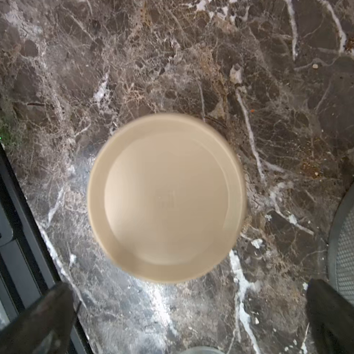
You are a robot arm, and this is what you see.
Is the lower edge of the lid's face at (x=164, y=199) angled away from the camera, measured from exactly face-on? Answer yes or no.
Yes
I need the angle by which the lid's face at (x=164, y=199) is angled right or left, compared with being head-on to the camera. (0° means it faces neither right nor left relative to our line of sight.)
8 degrees left
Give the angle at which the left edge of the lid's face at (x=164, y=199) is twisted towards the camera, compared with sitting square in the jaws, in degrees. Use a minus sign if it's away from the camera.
-2
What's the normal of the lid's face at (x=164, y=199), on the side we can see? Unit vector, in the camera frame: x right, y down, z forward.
x=-0.09, y=0.15, z=-0.99
